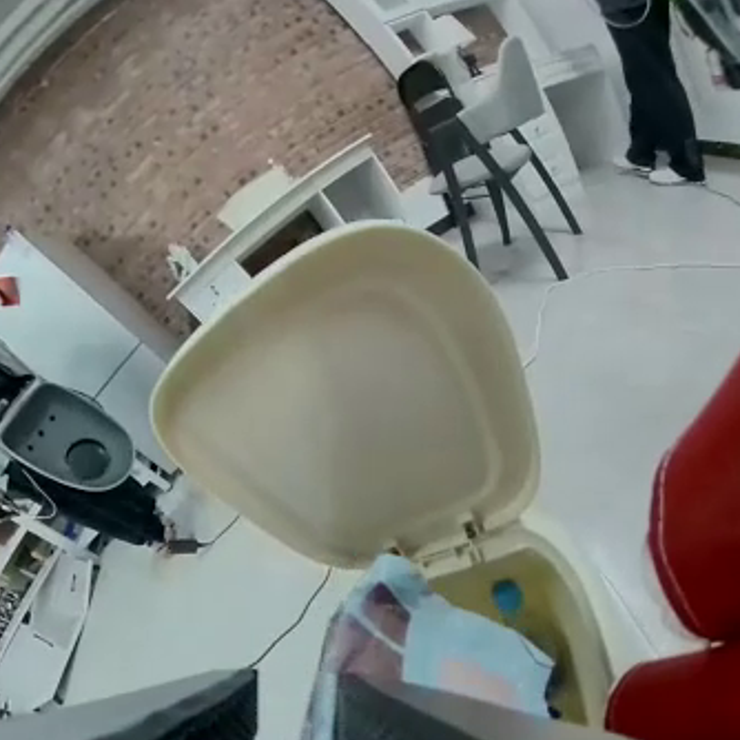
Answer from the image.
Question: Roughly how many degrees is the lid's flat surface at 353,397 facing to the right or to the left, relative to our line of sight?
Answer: 5 deg right

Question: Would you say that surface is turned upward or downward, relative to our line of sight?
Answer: Down

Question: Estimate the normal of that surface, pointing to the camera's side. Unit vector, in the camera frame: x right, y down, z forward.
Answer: (0.11, 0.53, -0.84)

